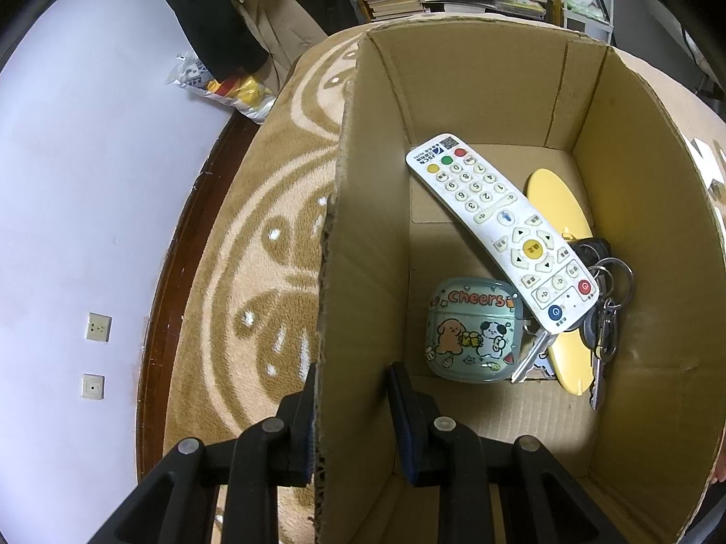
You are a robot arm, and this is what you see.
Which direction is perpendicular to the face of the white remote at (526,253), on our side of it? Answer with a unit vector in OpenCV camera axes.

x=-0.35, y=-0.36, z=-0.87

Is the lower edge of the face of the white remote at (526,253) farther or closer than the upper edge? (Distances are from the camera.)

Closer

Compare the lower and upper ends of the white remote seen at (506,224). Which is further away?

Upper

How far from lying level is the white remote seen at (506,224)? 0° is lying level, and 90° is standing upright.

3°

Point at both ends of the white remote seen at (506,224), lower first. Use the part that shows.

(578,321) and (419,140)

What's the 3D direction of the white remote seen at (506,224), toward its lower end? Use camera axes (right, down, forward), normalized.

x=0.43, y=0.75, z=-0.50

